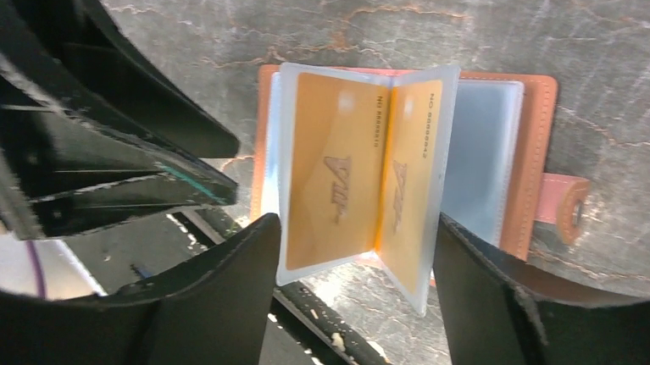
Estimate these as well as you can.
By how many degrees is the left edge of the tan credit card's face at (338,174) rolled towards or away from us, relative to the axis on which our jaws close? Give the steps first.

Normal (right, down, forward): [0.50, 0.26, -0.83]
Line between the fingertips: [1.00, 0.00, -0.09]
Result: towards by 35°

